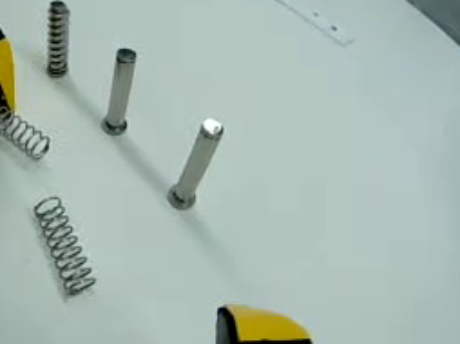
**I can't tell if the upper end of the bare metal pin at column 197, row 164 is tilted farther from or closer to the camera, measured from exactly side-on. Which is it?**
closer

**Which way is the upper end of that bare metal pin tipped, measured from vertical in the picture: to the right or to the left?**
right

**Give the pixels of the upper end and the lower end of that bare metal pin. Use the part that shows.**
column 216, row 120 and column 176, row 208

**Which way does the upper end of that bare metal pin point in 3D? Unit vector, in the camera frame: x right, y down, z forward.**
[0.36, -0.62, -0.69]

